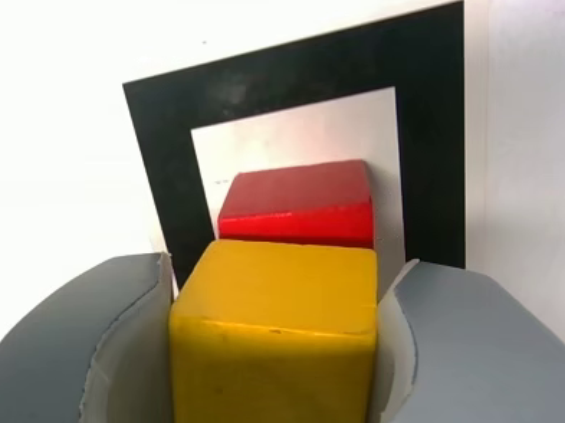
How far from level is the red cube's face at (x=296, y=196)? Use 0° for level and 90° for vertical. 89°
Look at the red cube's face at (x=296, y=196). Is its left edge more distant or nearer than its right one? more distant
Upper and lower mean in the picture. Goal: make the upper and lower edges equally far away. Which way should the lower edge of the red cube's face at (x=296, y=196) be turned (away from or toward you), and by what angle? turn it away from me by 72°
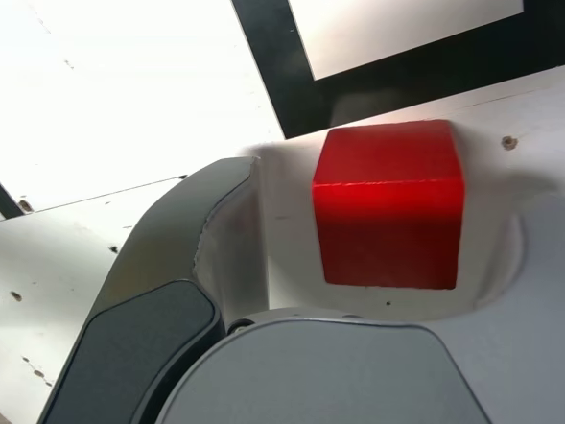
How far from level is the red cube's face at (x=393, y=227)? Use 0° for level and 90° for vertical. 6°
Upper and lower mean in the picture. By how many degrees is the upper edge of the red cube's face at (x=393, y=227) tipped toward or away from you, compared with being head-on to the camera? toward by 32°
